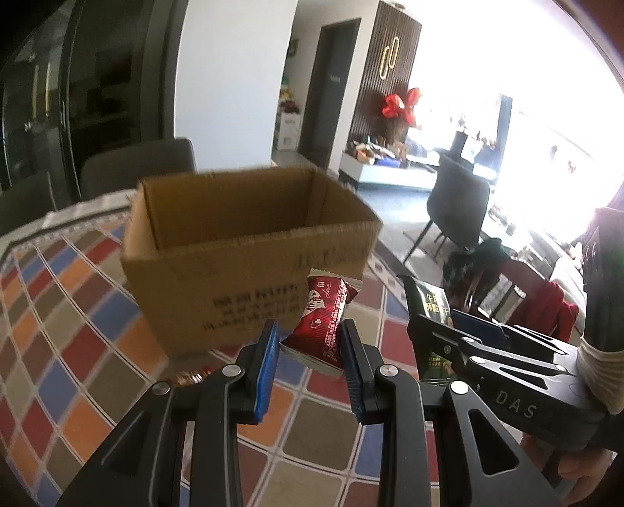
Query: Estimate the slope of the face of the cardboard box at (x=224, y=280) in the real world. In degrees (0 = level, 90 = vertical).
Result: 90 degrees
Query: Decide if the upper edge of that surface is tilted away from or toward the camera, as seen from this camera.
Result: toward the camera
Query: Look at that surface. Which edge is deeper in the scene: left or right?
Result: the right edge
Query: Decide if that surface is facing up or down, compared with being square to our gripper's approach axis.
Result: down
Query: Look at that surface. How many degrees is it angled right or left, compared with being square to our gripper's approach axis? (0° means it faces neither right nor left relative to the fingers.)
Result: 28 degrees right
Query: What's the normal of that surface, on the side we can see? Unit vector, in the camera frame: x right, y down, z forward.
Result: (0.42, 0.63, -0.65)
